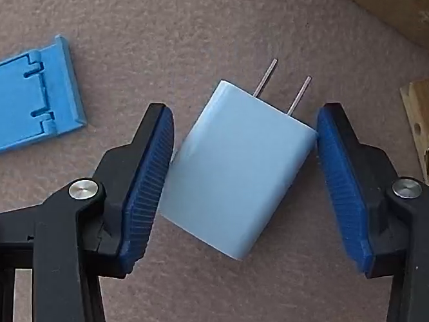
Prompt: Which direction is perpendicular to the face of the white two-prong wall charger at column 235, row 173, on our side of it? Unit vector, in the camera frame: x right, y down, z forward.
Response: (-0.15, 0.09, -0.98)

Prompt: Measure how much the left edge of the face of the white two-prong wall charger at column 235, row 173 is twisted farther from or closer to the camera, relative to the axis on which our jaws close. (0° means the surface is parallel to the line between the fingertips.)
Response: 5° farther from the camera.

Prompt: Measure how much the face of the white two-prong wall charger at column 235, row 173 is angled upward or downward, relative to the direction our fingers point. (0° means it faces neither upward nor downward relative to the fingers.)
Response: 32° upward.

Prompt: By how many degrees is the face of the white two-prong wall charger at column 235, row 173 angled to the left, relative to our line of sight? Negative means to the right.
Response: 6

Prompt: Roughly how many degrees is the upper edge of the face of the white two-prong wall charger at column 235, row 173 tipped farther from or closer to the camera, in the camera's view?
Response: 7° closer to the camera.

